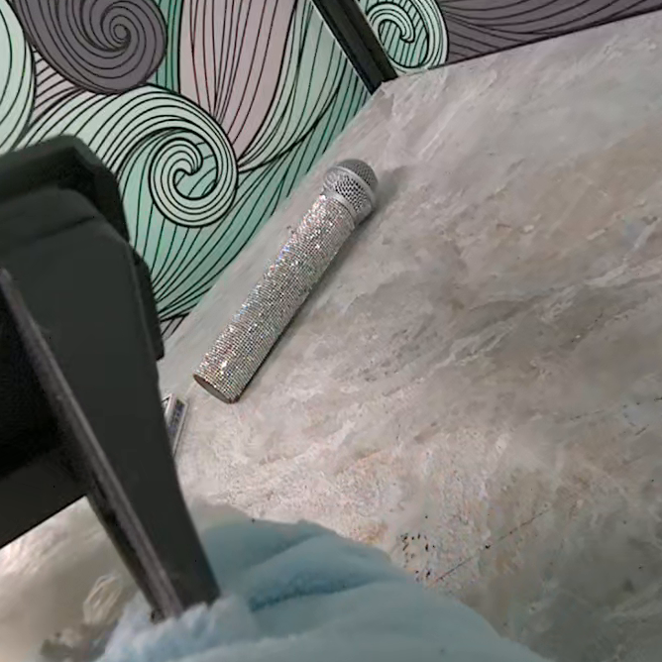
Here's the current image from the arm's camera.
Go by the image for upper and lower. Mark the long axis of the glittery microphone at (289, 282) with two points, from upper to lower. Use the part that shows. (369, 166) and (211, 394)
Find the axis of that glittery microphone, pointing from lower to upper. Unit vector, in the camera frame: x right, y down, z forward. (0.55, -0.78, 0.29)
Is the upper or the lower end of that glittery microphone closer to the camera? The lower end
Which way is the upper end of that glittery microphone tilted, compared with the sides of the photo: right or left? Right
